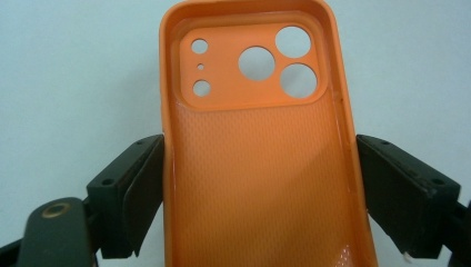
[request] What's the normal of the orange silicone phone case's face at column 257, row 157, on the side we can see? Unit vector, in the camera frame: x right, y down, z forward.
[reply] [0.00, -0.19, -0.98]
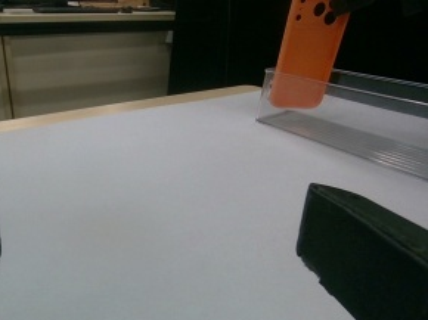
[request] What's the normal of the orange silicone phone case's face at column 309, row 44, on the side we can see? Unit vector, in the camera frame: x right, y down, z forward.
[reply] [0.00, 0.33, -0.94]
